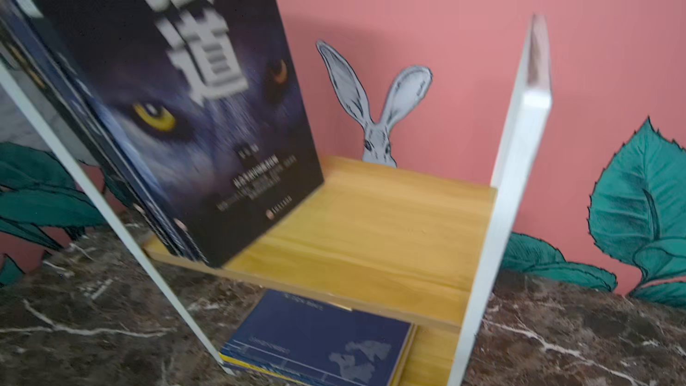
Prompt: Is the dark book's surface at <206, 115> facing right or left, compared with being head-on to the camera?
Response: right

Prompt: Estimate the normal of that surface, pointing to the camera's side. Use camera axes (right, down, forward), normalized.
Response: [0.76, 0.14, -0.64]

